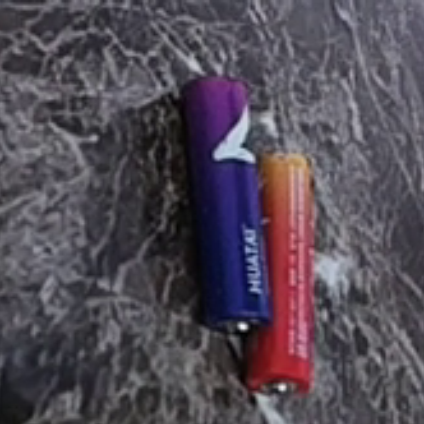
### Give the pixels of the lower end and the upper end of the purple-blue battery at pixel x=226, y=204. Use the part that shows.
x=241, y=331 and x=209, y=77

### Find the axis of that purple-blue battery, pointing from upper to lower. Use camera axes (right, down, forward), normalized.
(0.10, 0.92, -0.39)

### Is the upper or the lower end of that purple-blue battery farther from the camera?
the upper end

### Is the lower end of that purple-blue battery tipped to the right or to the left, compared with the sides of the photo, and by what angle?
to the right by 7°

